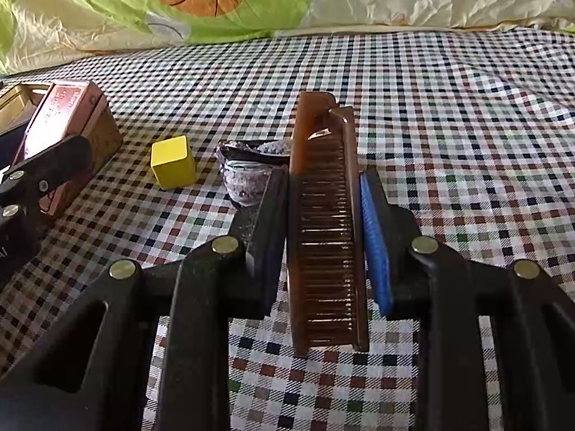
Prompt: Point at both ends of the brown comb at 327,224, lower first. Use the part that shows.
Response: 329,356 and 324,91

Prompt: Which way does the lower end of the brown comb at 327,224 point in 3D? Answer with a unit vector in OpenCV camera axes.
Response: x=-0.04, y=0.95, z=-0.30

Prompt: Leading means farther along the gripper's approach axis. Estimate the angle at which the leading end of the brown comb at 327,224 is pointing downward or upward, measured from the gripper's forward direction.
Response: Upward by 37 degrees.

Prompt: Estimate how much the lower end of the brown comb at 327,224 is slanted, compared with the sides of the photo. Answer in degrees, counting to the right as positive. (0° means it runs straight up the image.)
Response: 1

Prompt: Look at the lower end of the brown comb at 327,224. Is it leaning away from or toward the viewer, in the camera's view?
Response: Toward the viewer.

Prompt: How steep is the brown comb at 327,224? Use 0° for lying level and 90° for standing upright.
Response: 22 degrees.

